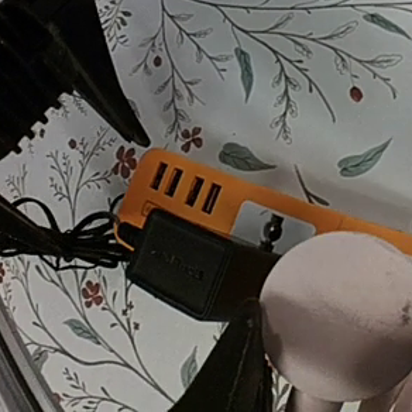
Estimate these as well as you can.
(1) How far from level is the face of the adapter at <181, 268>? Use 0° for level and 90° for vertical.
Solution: 0 degrees
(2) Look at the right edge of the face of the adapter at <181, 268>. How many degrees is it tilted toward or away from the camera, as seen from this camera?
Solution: 34 degrees toward
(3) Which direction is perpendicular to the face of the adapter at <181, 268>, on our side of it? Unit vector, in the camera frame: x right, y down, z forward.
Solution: x=-0.52, y=-0.22, z=-0.83
